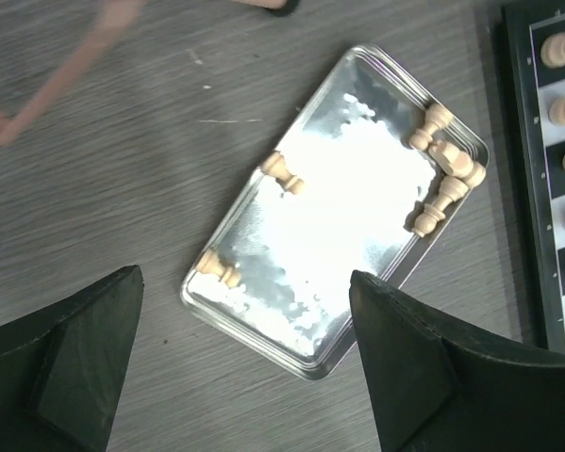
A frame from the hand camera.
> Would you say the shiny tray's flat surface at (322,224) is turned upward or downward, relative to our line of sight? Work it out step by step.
Normal (right, down, forward): x=0.20, y=0.22, z=-0.96
Result: downward
